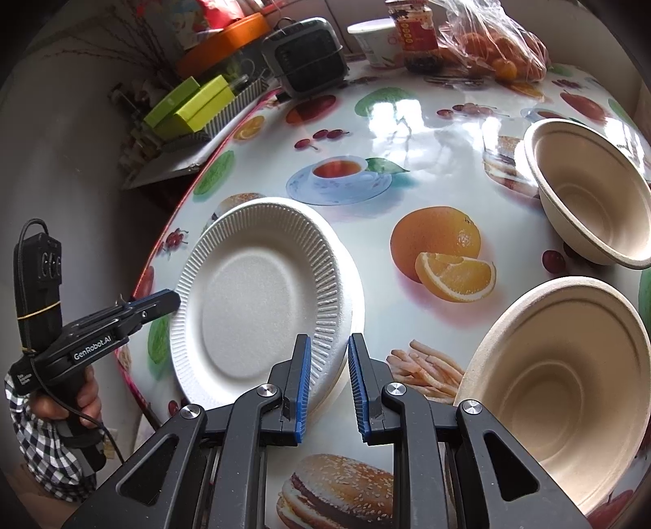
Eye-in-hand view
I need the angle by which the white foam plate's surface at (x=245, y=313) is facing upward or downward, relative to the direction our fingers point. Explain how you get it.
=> Normal (right, down, forward): x=-0.39, y=-0.35, z=-0.85
Fingers: x=0.00, y=-0.21, z=0.98
Result: up by 34°
